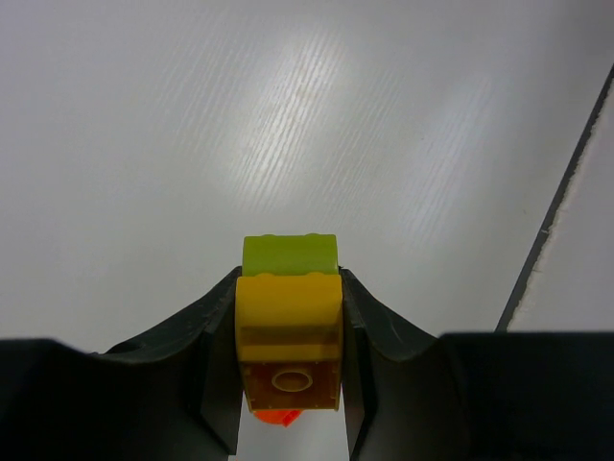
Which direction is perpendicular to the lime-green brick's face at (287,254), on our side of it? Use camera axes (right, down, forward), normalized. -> (0.00, -0.52, -0.85)
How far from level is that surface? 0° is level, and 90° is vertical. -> 33 degrees
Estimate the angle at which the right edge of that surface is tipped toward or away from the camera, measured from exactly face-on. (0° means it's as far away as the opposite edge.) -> Toward by 3 degrees
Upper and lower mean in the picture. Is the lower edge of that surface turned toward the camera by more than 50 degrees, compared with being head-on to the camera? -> No
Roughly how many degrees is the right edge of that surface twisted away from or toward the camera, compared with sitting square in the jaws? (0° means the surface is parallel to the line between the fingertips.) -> Away by 1 degree
